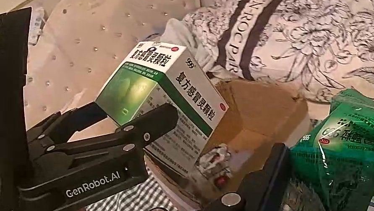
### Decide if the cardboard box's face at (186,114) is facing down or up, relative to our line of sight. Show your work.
Normal (right, down, forward): (0.61, 0.22, -0.76)
Result: down

